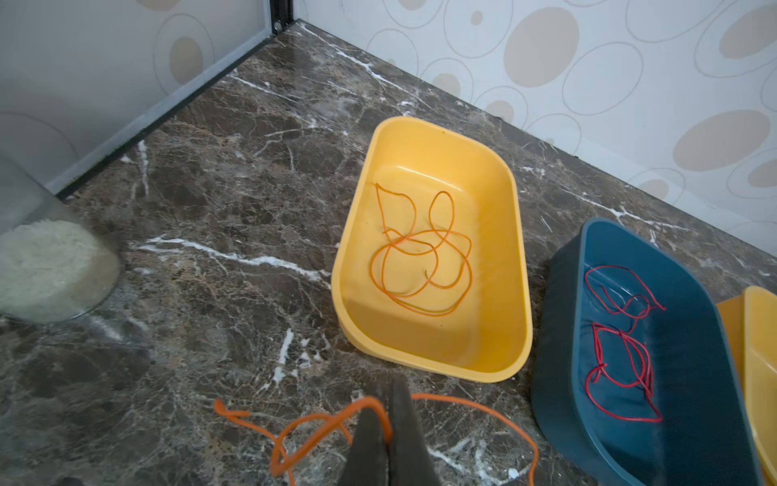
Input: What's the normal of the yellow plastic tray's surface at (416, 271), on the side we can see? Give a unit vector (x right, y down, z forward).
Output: x=0.27, y=-0.48, z=-0.83
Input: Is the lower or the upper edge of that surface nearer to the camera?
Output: The lower edge.
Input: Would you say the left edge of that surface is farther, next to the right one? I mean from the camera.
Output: No.
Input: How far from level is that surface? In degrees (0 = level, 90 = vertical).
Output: 1°.
